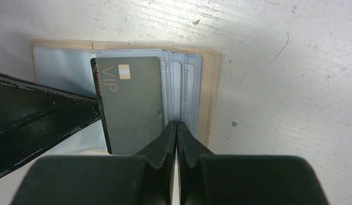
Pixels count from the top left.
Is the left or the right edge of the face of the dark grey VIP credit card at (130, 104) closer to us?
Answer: right
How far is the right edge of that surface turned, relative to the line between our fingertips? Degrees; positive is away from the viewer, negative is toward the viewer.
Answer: -6
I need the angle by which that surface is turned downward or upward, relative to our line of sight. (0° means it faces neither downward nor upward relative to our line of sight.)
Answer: 20° down
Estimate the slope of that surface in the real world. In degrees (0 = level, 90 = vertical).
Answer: 2°
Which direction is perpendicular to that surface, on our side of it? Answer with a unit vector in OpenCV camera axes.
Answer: (-0.12, 0.31, -0.94)
